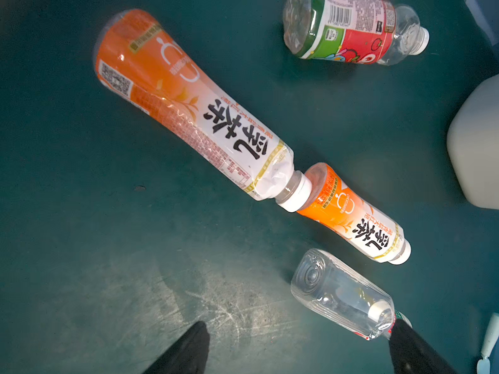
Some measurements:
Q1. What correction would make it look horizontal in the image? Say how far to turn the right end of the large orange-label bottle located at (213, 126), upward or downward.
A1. Turn it 39° up.

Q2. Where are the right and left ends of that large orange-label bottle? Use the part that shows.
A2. (285, 185) and (100, 33)

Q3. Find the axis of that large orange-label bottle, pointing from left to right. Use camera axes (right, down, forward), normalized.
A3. [0.80, 0.57, 0.18]

